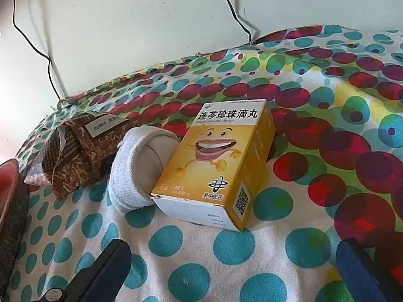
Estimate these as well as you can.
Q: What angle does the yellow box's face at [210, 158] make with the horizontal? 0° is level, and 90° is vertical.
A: 0°
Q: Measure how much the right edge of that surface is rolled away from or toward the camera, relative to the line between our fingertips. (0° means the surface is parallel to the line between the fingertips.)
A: 18° toward
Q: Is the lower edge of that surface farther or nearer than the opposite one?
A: Nearer
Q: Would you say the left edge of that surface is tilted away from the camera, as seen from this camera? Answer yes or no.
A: Yes
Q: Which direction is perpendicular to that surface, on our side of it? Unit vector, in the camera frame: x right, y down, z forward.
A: [-0.39, -0.67, -0.63]
